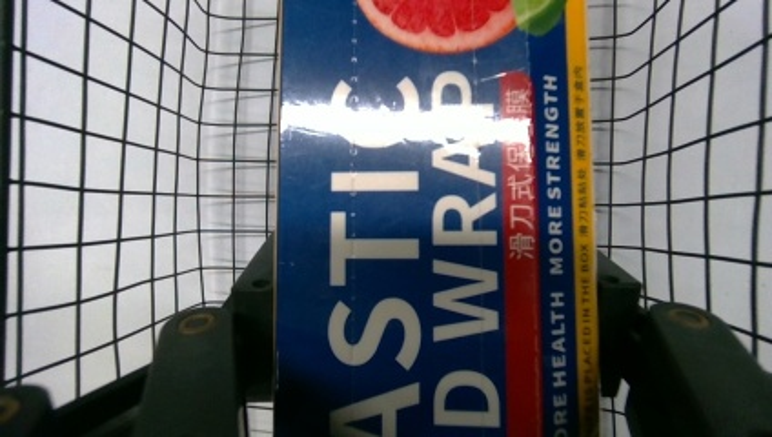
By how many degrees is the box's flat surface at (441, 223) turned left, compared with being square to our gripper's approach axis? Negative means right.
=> 1
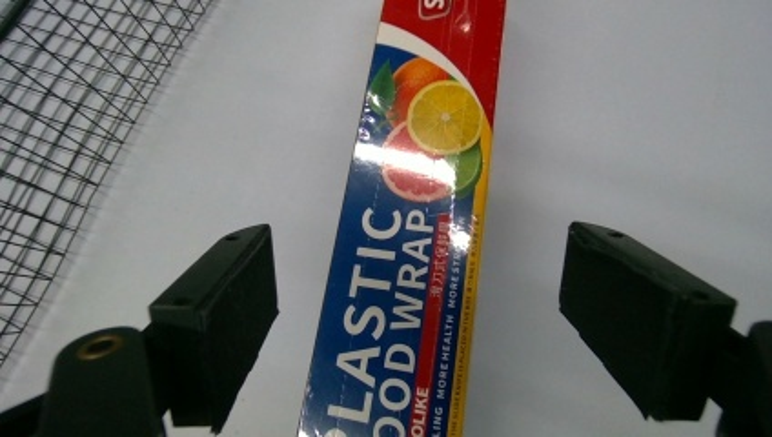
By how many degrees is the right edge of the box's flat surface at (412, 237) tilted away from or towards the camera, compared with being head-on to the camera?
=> towards by 2 deg
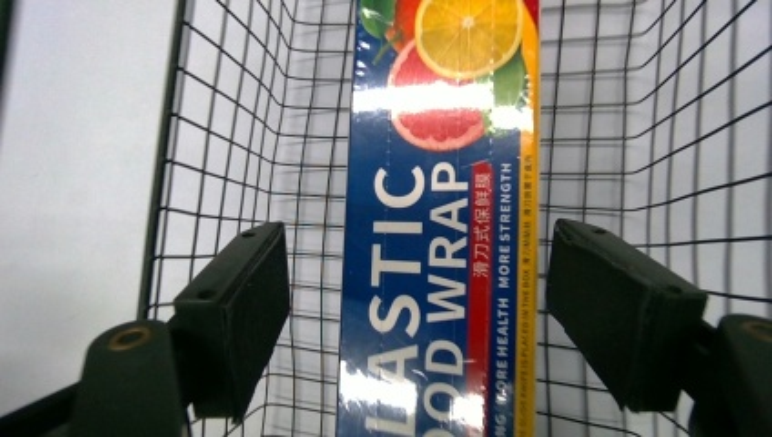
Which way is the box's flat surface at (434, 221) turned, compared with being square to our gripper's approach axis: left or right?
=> left
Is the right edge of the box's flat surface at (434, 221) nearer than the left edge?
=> yes
